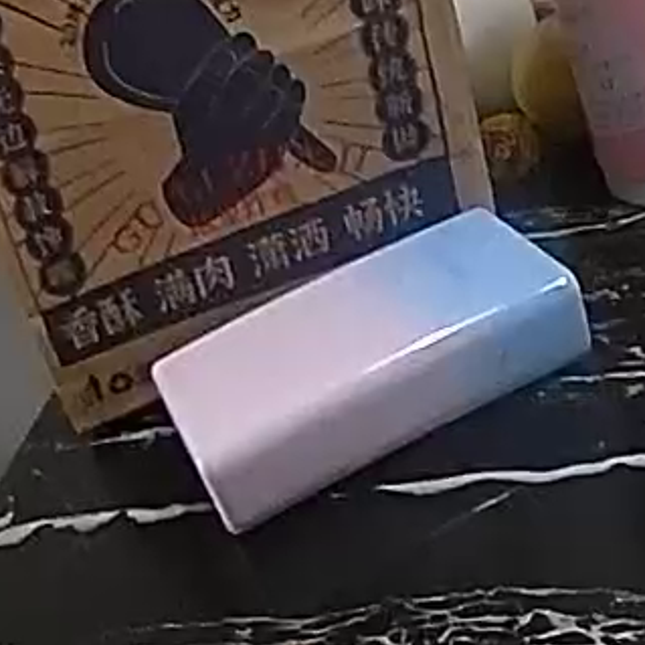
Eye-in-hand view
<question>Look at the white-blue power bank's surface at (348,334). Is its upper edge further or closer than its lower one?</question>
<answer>further</answer>
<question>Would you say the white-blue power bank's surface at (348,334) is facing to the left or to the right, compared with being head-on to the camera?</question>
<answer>left</answer>
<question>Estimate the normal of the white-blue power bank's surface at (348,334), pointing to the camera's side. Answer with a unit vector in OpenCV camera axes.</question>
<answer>x=-0.30, y=-0.80, z=-0.51</answer>
